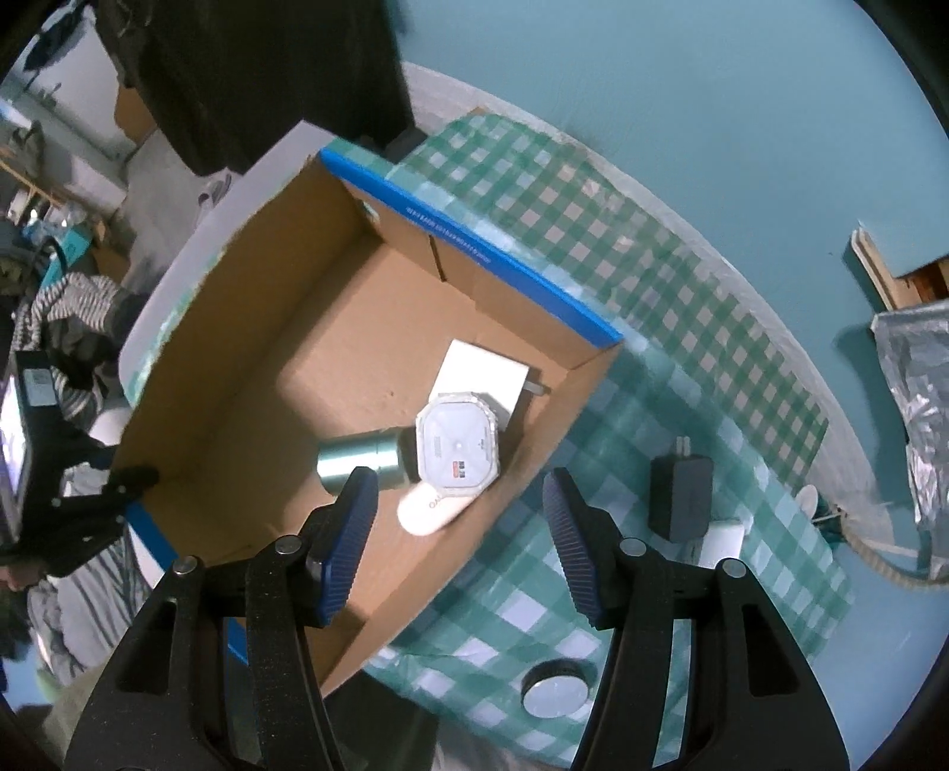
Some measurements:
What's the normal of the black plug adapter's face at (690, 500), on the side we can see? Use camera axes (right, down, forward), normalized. [-0.01, -0.12, -0.99]
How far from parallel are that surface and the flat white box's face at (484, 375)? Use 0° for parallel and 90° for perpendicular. 1 degree
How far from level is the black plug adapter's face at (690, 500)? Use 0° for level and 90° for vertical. 1 degree
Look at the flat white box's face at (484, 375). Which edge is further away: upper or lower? The upper edge
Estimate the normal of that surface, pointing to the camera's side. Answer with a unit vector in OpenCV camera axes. [-0.01, -0.14, -0.99]
